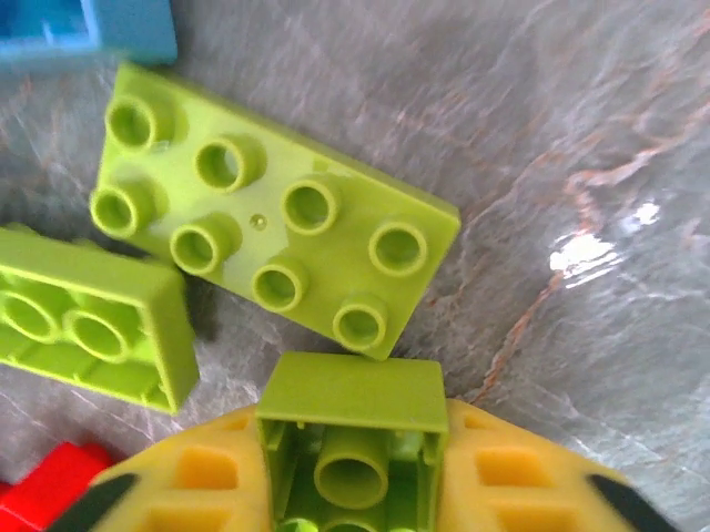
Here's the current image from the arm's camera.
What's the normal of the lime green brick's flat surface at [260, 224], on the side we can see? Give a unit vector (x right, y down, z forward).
[-0.18, 0.34, -0.92]

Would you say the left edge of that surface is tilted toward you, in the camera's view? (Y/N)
N

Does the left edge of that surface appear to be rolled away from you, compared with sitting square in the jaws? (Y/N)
Y

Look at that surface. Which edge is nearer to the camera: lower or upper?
Upper

